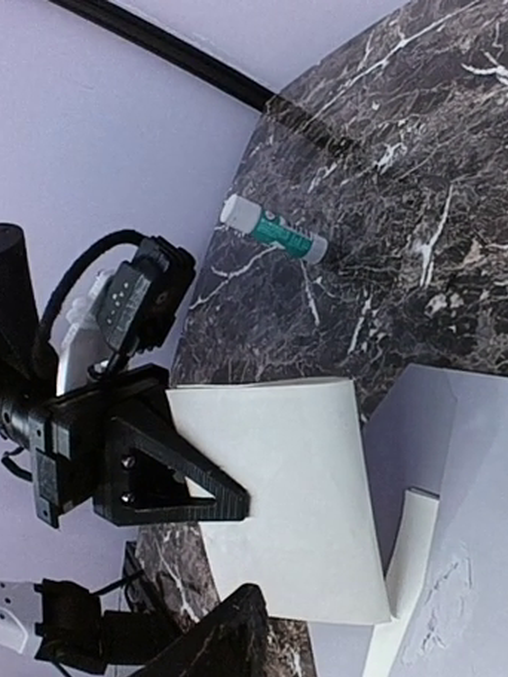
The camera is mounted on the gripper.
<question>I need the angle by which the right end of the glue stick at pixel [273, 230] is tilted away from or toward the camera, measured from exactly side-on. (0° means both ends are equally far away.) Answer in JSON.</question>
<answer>{"direction": "away", "degrees": 20}</answer>
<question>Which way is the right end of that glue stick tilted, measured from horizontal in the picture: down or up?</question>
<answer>Down</answer>
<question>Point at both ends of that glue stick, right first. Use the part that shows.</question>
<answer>[323, 255] and [223, 206]</answer>
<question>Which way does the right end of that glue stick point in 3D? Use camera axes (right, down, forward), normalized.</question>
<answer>x=0.87, y=0.31, z=0.39</answer>
